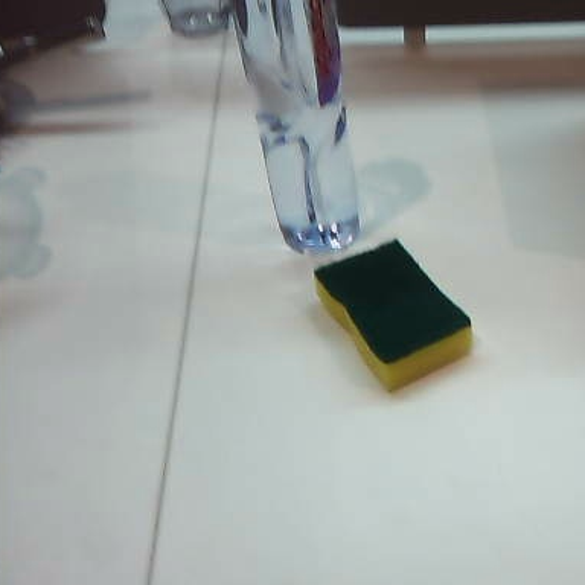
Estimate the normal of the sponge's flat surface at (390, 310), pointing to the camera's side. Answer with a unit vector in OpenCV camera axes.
(-0.15, -0.71, -0.69)
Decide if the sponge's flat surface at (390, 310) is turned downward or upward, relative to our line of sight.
Up.
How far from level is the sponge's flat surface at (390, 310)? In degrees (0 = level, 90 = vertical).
0 degrees.
